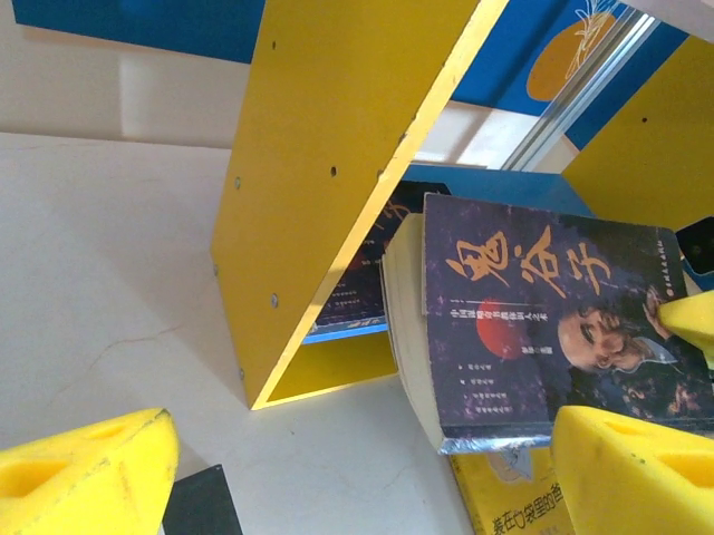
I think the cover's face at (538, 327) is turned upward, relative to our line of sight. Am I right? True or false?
true
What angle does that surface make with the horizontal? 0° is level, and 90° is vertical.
20°
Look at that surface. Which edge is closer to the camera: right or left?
the left edge
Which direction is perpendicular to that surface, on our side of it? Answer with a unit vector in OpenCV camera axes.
x=0.28, y=-0.32, z=-0.91
